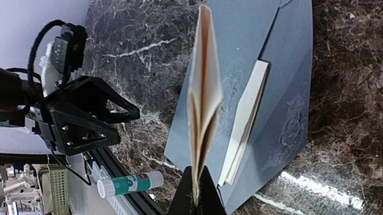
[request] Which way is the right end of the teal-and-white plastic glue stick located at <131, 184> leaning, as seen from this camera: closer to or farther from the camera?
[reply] farther
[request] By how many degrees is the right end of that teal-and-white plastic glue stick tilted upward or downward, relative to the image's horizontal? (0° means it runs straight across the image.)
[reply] 11 degrees up
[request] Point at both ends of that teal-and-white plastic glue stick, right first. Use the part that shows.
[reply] <163, 177> and <98, 189>
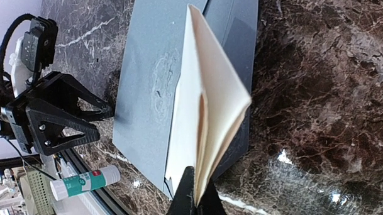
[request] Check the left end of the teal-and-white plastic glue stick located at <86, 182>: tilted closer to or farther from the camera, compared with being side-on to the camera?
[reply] closer
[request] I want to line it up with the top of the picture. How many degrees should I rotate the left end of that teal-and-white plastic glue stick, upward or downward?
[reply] turn it 16 degrees up
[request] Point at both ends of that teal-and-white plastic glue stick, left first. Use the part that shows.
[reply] <52, 191> and <119, 172>
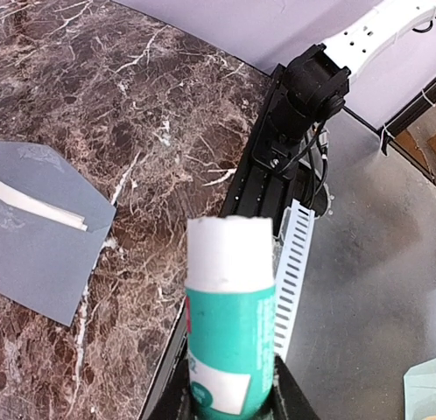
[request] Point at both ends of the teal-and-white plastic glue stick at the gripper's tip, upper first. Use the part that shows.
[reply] <230, 216> and <233, 419>
